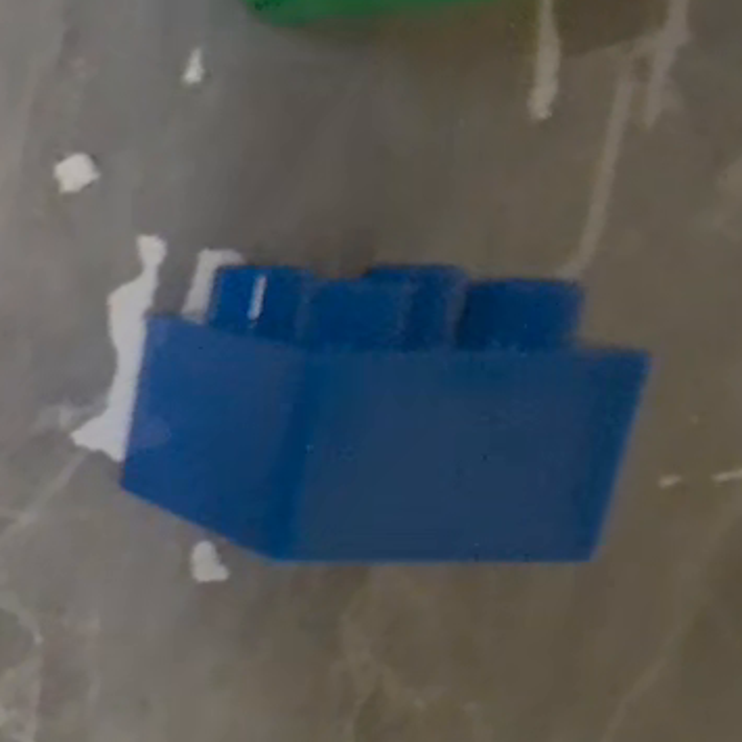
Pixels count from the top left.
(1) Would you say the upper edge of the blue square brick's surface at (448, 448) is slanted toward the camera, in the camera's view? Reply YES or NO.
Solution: YES
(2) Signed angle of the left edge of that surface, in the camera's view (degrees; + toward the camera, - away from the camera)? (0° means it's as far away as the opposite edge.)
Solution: 34
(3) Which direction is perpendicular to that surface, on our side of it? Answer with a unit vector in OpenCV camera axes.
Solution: (0.51, 0.19, -0.84)
